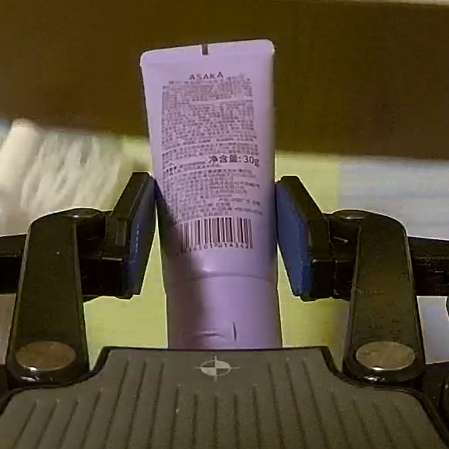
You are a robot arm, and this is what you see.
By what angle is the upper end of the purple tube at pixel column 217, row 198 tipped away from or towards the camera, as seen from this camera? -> towards by 2 degrees
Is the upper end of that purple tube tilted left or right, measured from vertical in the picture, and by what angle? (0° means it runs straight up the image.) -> left by 3 degrees
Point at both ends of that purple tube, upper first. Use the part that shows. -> column 209, row 43 and column 226, row 351
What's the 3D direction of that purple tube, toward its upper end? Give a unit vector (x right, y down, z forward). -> (-0.05, -1.00, -0.08)
